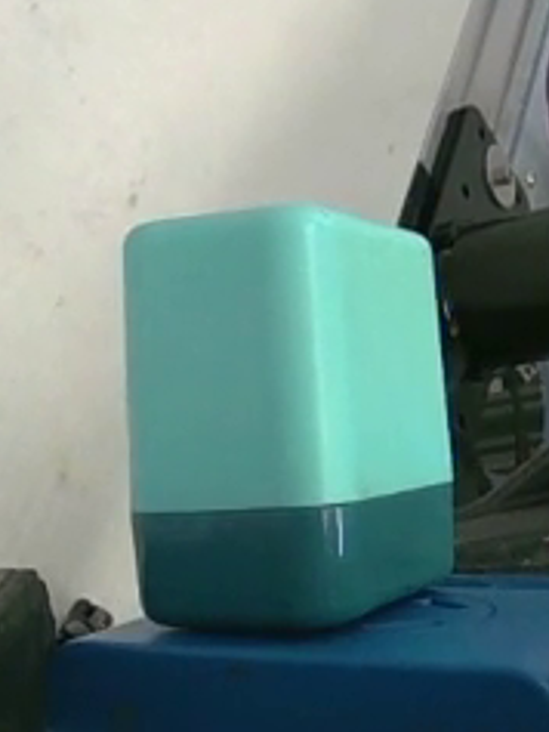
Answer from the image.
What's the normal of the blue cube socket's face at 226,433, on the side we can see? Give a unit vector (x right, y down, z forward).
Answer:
x=-0.41, y=-0.21, z=-0.89
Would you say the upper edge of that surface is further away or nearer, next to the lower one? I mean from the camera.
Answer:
further away
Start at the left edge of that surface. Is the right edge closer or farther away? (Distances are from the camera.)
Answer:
closer
